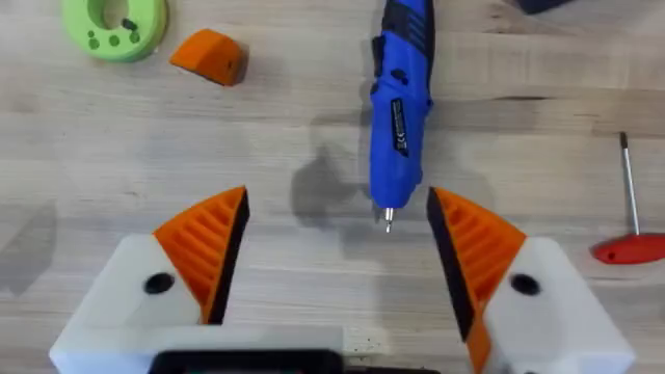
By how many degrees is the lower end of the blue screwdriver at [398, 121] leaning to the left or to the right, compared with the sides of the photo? 5 degrees left
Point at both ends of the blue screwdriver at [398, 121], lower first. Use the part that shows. [389, 232] and [408, 0]
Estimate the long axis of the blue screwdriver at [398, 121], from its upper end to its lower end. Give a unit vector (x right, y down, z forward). (-0.07, 0.99, 0.10)
